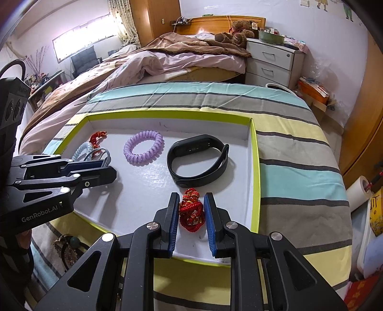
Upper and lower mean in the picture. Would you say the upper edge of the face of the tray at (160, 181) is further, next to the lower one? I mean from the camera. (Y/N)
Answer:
Y
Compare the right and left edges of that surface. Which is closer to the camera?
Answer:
Right
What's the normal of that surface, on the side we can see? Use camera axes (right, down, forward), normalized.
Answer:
x=-0.09, y=-0.64, z=-0.77
